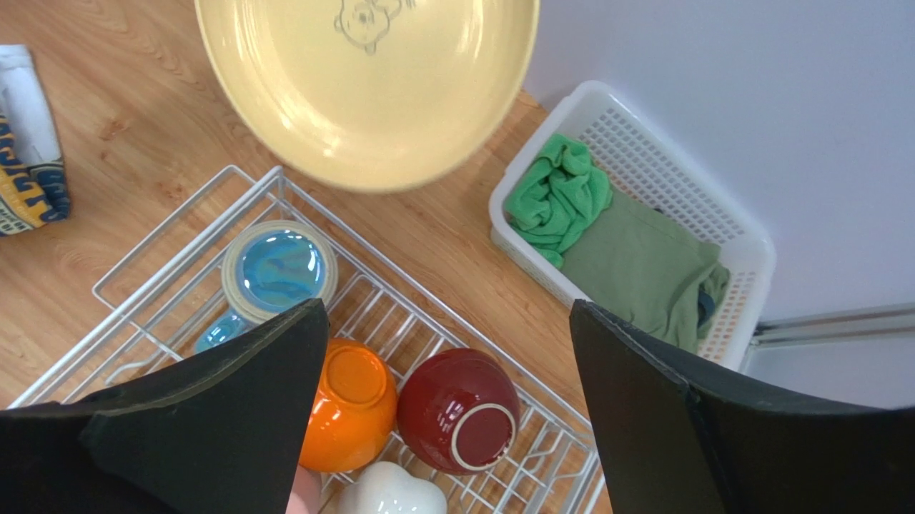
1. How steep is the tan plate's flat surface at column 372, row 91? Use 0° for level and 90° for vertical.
35°.
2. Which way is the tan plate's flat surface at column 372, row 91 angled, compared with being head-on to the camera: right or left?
Left.
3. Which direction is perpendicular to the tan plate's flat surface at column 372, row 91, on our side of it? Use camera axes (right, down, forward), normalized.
[-0.20, 0.03, -0.98]
